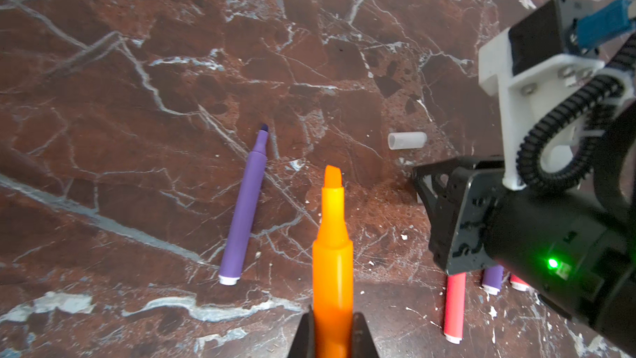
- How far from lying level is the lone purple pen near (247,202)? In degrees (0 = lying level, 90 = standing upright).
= 0 degrees
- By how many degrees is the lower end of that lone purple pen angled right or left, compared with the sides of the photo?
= Left by 13 degrees
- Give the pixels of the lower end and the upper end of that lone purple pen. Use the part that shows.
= (227,285) and (265,125)
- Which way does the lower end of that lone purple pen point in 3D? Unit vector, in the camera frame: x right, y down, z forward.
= x=-0.19, y=0.95, z=-0.23
